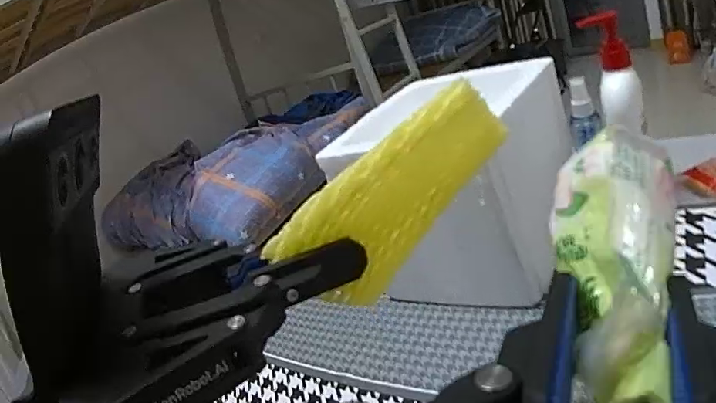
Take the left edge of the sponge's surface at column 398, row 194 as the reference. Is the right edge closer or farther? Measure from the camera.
Farther.
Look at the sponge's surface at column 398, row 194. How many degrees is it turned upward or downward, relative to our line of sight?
Down by 33°.
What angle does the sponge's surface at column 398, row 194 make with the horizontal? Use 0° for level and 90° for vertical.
78°.
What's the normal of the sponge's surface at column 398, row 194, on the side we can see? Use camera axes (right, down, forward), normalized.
[0.13, 0.55, -0.83]
